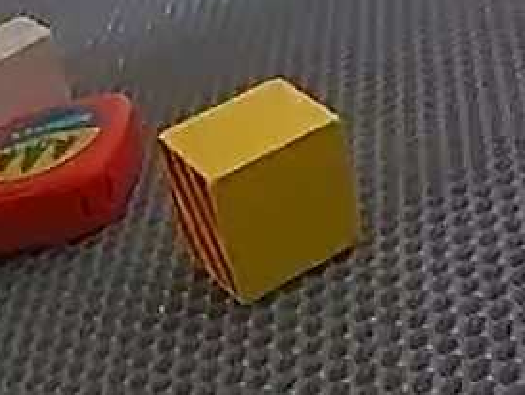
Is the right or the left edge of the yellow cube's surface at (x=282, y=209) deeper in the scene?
Right.
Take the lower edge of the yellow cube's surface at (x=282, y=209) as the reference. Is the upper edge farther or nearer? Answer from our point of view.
Nearer.
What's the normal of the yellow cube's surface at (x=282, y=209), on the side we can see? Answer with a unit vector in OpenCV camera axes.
x=0.32, y=0.31, z=-0.89
